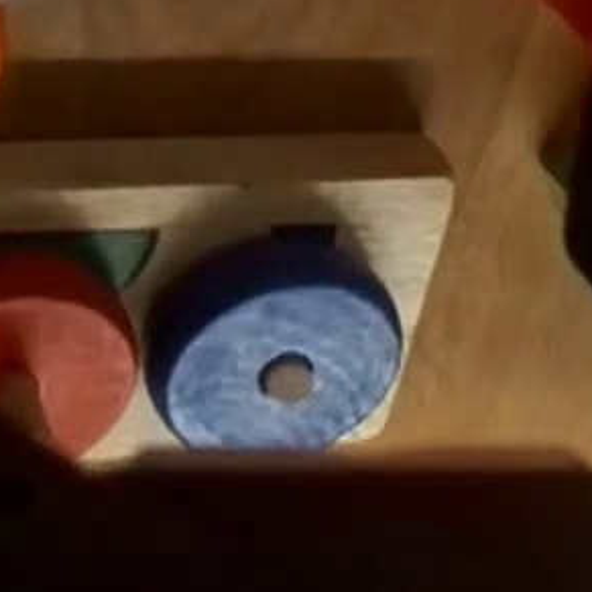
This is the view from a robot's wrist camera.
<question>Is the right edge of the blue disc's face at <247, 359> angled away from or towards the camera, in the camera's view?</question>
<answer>away</answer>
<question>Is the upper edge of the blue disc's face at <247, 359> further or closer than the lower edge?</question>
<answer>closer</answer>
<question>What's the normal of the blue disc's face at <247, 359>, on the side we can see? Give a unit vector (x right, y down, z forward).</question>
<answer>[0.35, 0.60, -0.72]</answer>
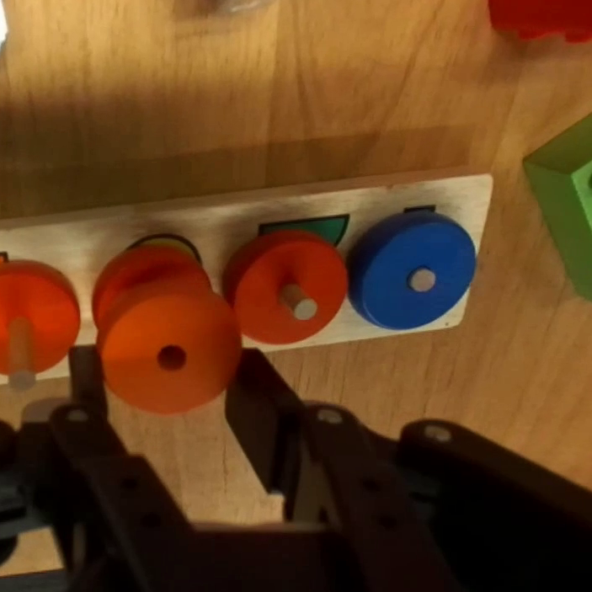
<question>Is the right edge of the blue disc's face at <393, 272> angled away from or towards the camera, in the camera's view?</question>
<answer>away</answer>
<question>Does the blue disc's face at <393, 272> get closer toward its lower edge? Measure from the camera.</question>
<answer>no</answer>
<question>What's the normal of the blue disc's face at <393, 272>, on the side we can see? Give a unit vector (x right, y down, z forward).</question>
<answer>[0.38, 0.45, -0.81]</answer>
